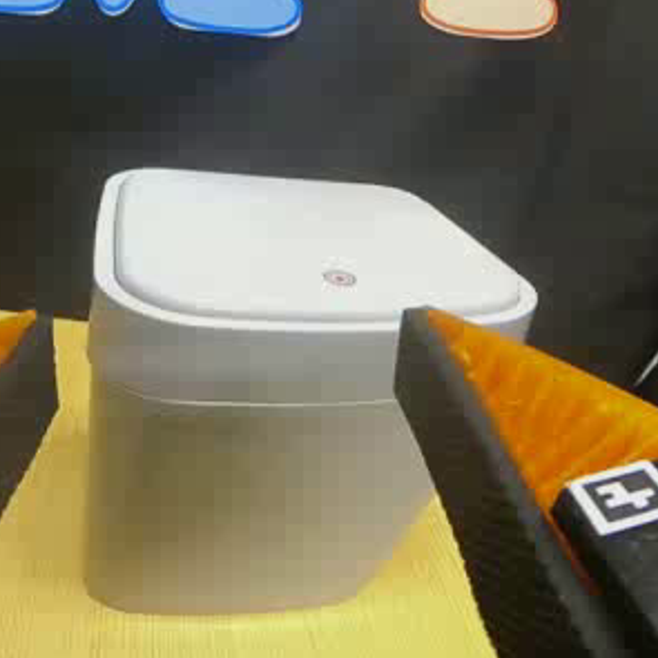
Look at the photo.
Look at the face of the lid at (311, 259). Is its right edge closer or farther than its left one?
Farther

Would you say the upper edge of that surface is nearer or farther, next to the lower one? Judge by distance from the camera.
Farther

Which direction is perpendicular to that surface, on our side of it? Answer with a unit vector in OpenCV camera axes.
(0.20, -0.85, -0.49)

